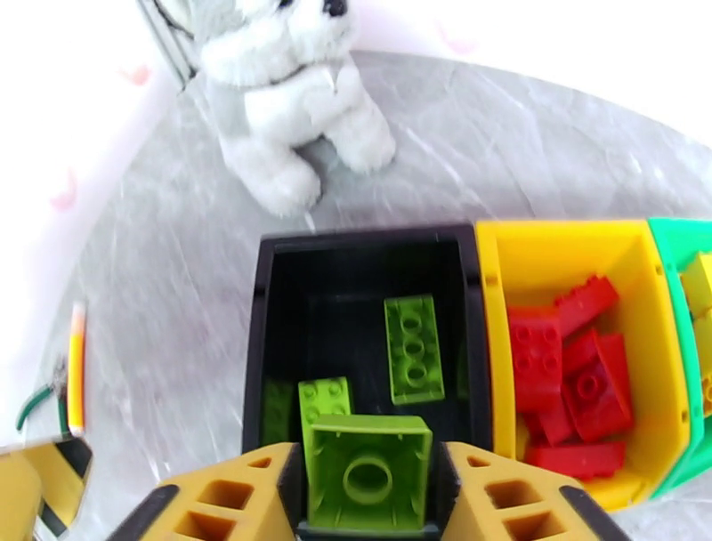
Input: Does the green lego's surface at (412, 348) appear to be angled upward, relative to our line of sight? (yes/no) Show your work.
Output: Normal (right, down, forward): (-0.21, -0.40, -0.89)
Result: yes
